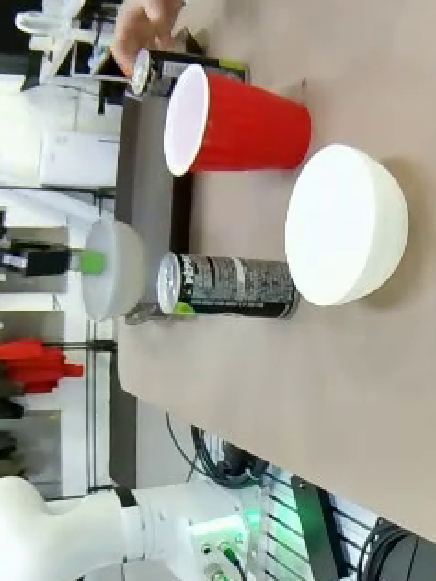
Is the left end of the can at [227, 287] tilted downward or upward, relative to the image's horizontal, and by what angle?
0°
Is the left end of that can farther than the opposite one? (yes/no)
no
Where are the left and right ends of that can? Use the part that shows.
[156, 288] and [297, 288]
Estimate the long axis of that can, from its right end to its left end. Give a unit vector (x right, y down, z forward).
(-0.93, 0.00, -0.38)
